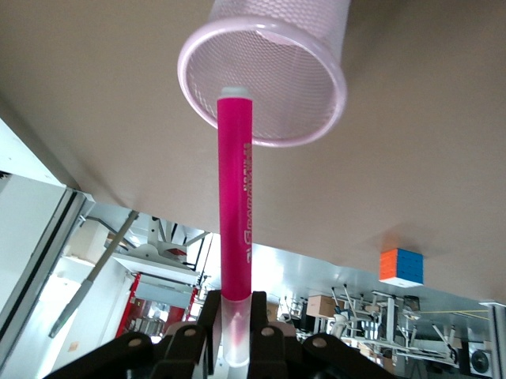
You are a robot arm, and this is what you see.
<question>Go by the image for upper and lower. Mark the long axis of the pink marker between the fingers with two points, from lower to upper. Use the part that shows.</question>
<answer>[237, 366] and [234, 87]</answer>
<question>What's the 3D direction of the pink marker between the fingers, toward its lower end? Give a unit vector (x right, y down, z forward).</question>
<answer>(0.00, 0.98, 0.18)</answer>
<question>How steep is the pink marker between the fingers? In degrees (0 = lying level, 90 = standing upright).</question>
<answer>52°.</answer>
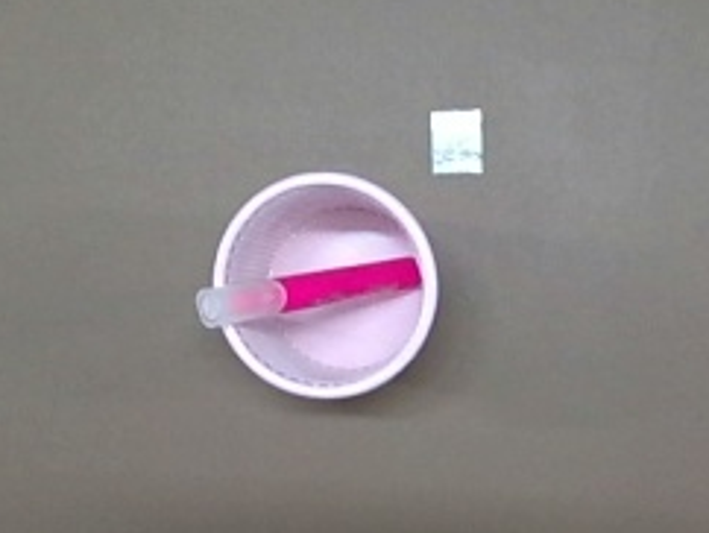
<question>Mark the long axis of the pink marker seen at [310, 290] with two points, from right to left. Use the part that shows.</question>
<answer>[420, 269] and [199, 311]</answer>
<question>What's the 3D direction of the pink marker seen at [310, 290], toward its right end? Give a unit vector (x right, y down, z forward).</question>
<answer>(0.68, -0.12, 0.72)</answer>
